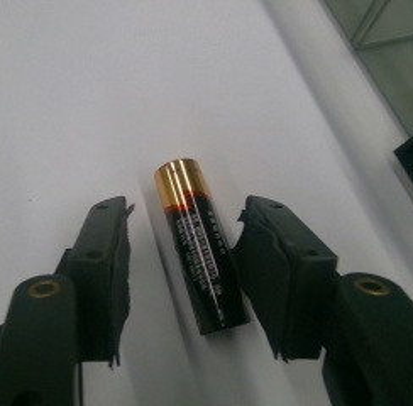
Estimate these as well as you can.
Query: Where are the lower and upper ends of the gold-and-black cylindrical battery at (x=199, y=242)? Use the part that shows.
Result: (x=227, y=328) and (x=172, y=161)
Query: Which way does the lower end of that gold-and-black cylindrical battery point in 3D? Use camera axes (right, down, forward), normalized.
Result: [0.32, 0.90, -0.29]
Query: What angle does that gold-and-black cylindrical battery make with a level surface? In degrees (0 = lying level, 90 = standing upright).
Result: 1°
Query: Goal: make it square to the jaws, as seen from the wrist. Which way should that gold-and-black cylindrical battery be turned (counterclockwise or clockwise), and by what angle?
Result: turn it clockwise by 20°
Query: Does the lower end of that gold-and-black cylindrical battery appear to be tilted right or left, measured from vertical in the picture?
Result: right
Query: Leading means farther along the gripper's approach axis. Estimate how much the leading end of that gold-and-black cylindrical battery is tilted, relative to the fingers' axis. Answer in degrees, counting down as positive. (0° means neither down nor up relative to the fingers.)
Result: -52
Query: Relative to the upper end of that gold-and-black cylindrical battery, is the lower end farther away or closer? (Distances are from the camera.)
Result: closer
